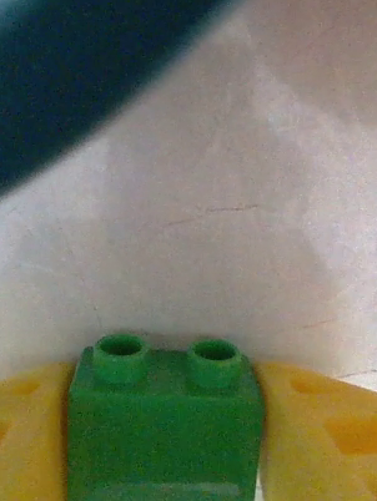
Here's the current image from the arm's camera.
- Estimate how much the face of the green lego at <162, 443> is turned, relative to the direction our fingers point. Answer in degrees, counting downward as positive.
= -17
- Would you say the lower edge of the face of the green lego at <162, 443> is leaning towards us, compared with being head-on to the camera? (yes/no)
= No.
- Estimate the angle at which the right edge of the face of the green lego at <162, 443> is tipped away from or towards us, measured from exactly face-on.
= Away by 4°.
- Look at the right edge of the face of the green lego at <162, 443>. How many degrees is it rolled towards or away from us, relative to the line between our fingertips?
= Away by 3°.
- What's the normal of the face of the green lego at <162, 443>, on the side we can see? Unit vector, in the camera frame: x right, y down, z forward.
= [0.11, 0.25, -0.96]
